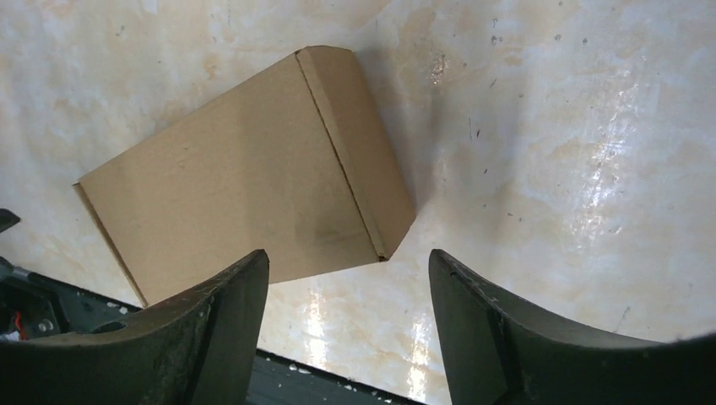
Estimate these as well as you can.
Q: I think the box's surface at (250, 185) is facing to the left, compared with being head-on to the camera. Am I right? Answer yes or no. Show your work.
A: Normal (right, down, forward): (-0.36, 0.34, -0.87)
Result: Yes
